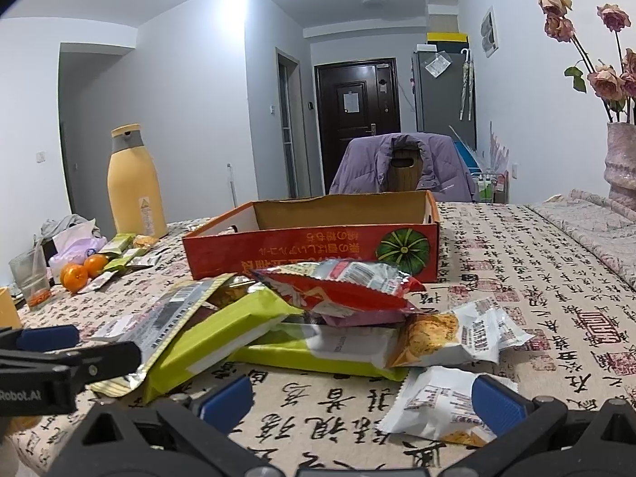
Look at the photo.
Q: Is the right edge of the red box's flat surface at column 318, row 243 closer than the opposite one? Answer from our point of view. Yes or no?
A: yes
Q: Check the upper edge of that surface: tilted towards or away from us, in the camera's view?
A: towards
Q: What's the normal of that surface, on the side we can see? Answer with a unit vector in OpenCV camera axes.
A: x=-0.25, y=0.34, z=-0.91
